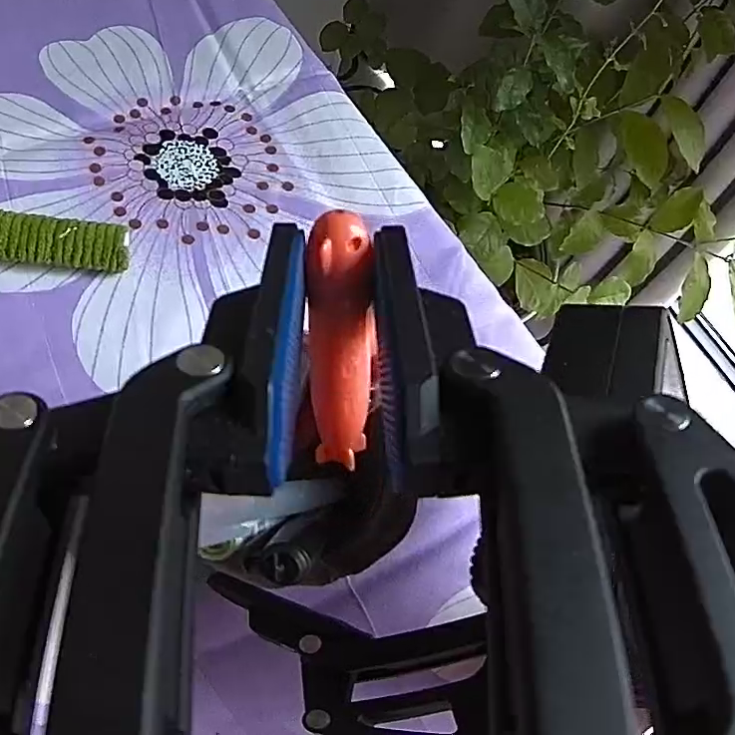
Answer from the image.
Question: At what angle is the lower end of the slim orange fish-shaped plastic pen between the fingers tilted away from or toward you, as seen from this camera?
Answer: Away by 25°

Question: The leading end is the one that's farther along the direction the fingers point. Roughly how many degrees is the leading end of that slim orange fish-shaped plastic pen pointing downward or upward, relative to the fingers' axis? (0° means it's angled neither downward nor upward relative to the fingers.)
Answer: Up by 75°

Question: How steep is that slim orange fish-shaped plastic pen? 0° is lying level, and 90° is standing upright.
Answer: 44°

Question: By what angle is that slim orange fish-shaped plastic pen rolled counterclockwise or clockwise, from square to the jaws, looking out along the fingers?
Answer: CCW by 1°

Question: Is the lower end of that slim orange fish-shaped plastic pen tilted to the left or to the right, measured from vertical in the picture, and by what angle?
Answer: Right by 1°

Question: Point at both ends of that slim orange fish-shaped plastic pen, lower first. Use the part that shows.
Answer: [342, 470] and [339, 210]

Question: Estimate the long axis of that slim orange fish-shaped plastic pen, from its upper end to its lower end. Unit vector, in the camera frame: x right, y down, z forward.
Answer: [0.00, 0.90, 0.45]

